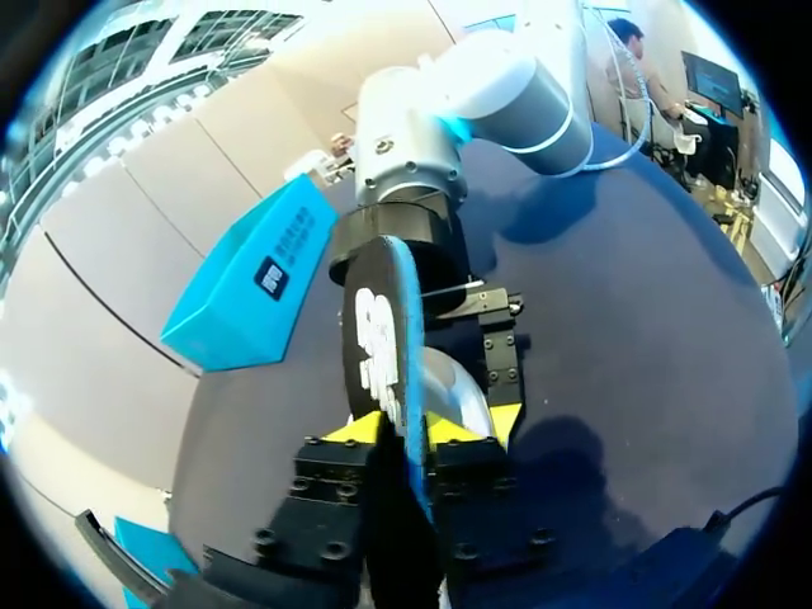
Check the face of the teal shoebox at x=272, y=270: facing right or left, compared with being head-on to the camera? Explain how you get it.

Normal (right, down, forward): (0.89, -0.22, -0.39)
Result: right

